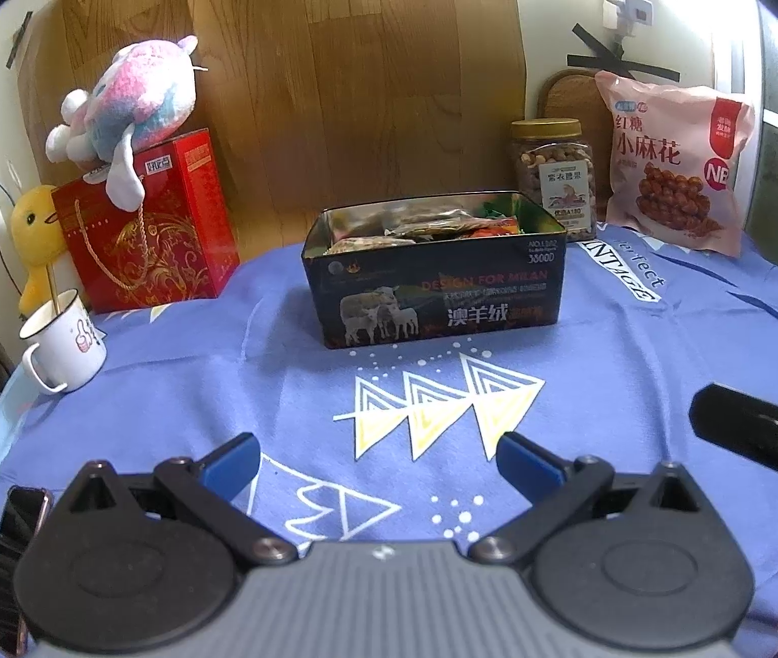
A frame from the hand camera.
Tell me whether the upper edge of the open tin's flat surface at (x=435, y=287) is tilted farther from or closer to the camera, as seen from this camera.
closer
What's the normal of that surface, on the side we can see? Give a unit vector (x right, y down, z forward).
(0.04, 0.56, -0.83)
